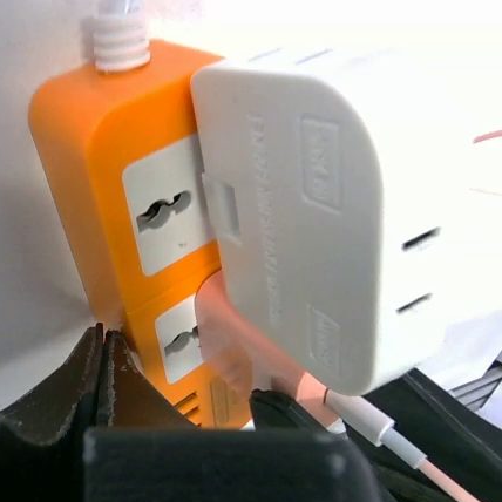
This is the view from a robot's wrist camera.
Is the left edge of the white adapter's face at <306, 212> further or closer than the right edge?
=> Further.
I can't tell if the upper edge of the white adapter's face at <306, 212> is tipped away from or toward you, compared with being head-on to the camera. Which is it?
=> Toward me.
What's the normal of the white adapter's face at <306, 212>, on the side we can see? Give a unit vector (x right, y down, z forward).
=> (-0.75, 0.42, -0.51)
